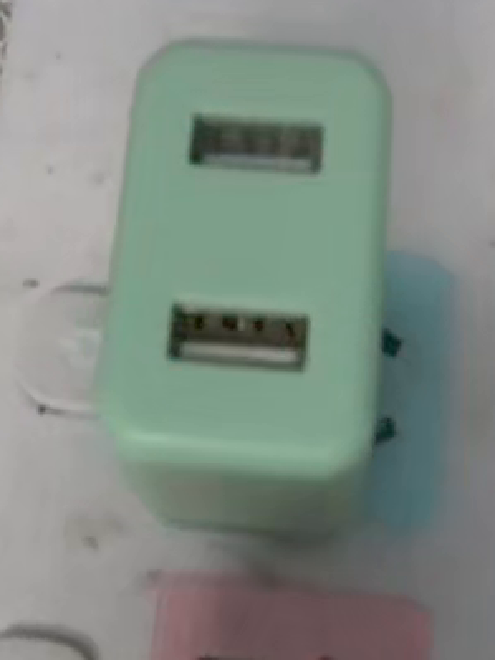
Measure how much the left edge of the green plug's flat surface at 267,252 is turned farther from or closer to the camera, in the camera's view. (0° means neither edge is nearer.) 0 degrees.
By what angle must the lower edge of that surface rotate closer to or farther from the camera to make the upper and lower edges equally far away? Turn it farther from the camera by 19 degrees.
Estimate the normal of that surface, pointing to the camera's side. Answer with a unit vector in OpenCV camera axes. x=-0.01, y=-0.26, z=-0.97
